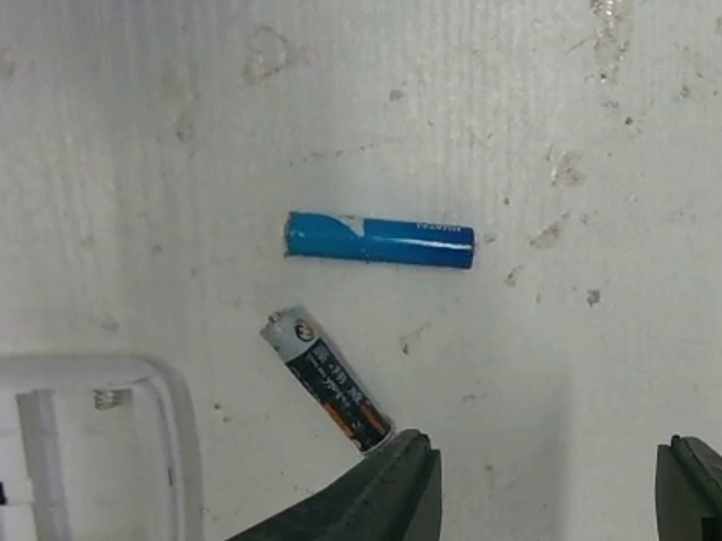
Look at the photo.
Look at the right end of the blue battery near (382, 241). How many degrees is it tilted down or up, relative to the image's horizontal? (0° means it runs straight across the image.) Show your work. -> Ends: right (473, 249); left (286, 234)
Result: down by 5 deg
